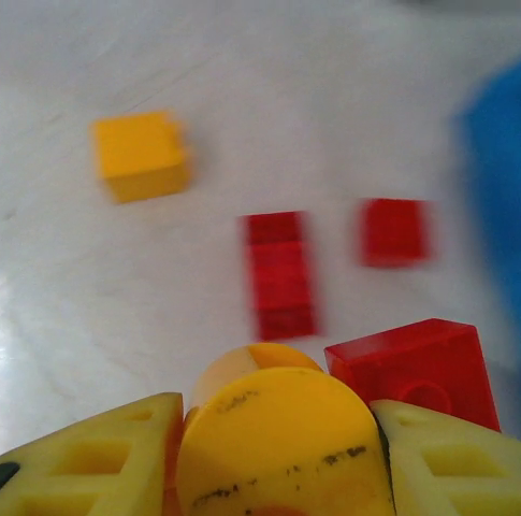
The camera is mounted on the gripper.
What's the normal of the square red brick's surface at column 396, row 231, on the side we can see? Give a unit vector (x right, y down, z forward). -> (0.00, -0.19, -0.98)
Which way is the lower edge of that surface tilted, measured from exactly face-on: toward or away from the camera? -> Toward.
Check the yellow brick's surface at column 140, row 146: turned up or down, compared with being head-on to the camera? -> Up.
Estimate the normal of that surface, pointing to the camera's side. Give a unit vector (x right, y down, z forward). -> (0.05, -0.32, -0.94)
